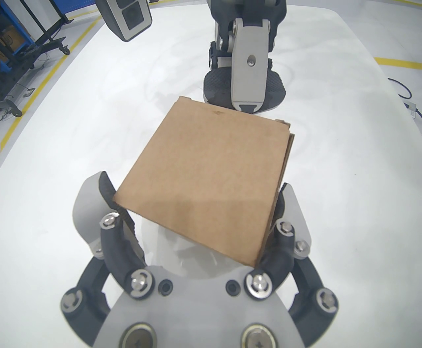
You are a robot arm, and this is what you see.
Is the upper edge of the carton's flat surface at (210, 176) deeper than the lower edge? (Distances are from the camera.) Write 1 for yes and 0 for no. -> 1
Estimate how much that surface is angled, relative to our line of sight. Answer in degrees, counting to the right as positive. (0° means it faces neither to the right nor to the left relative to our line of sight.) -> 3
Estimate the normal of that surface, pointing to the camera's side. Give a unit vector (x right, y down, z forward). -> (0.05, -0.37, -0.93)
